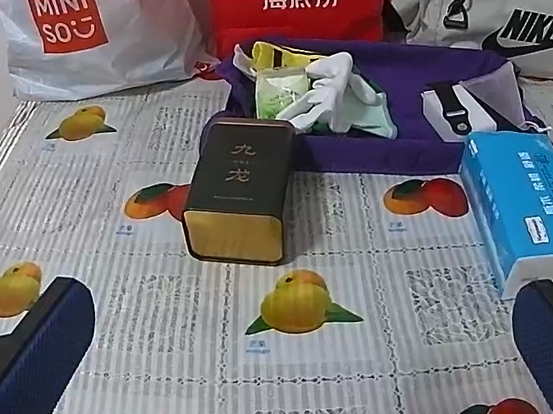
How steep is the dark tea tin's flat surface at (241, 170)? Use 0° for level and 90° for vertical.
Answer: 1°
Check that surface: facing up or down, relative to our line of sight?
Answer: up
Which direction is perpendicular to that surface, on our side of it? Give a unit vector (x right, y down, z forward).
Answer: [-0.03, -0.68, -0.73]
